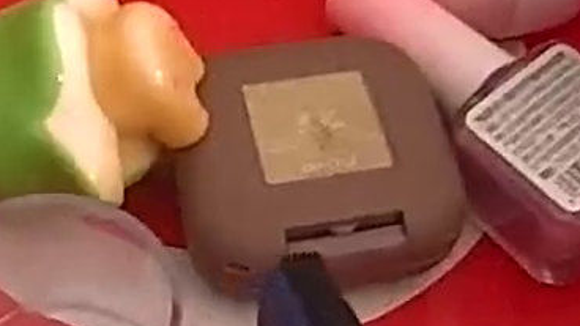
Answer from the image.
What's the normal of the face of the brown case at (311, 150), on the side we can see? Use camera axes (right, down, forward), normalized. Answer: x=0.08, y=-0.60, z=-0.80
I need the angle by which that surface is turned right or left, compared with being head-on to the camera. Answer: right by 7 degrees
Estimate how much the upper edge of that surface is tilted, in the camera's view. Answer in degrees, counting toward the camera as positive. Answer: -38
